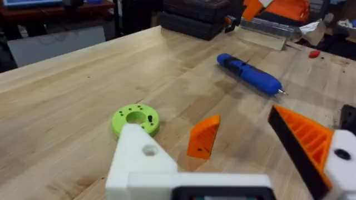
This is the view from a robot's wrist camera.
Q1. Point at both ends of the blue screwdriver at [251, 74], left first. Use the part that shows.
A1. [218, 55] and [286, 95]

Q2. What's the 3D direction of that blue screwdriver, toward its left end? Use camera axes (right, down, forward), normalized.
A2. (-0.56, -0.53, 0.63)

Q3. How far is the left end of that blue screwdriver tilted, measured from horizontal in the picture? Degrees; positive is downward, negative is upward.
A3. -30

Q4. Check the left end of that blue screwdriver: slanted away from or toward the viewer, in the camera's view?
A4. Away from the viewer.

